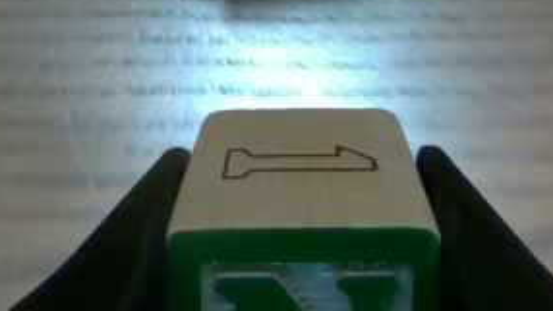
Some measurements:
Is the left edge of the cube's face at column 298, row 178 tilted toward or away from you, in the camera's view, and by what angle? 6° away from me.
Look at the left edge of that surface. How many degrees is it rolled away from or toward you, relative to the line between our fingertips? 4° away from me.
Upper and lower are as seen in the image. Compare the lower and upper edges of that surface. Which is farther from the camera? The upper edge.
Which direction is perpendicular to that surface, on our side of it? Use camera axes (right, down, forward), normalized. x=-0.06, y=-0.86, z=-0.50
